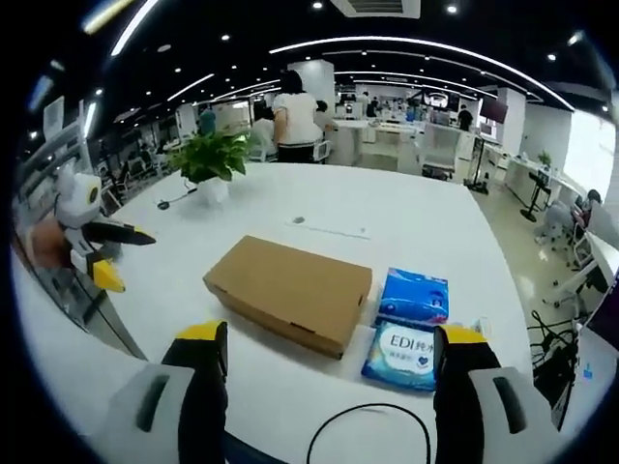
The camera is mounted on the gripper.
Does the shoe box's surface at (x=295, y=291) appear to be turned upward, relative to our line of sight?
yes
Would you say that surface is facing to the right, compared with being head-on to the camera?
no
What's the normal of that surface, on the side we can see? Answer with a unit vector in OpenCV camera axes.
[-0.10, -0.80, -0.59]
